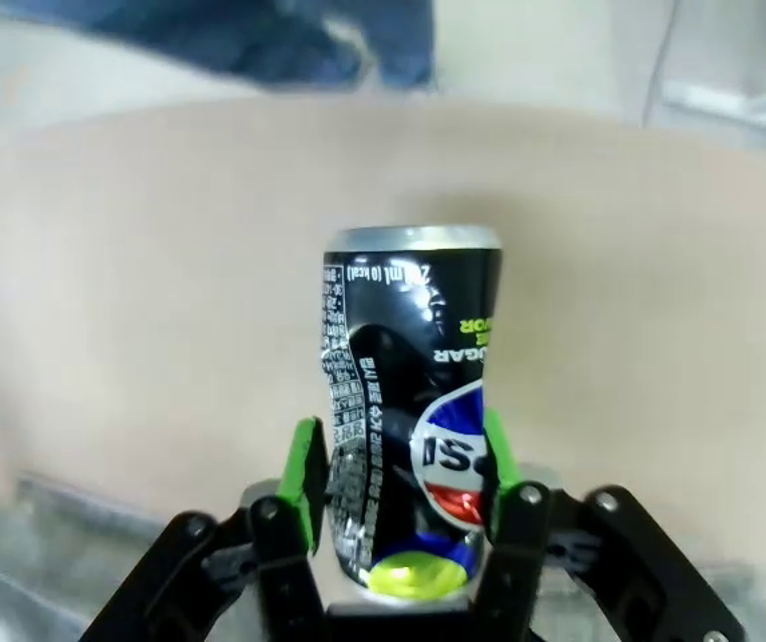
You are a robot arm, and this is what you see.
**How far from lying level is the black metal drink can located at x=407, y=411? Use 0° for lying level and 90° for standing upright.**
8 deg

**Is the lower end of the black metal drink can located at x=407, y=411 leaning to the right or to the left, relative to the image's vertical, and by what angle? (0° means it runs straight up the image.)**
0 deg

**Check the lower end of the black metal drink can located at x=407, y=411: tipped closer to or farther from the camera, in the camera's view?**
farther

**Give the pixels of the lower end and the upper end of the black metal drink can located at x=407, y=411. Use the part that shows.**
x=405, y=598 and x=407, y=225

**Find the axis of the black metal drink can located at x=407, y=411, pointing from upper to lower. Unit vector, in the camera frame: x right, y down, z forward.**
x=0.01, y=1.00, z=0.08

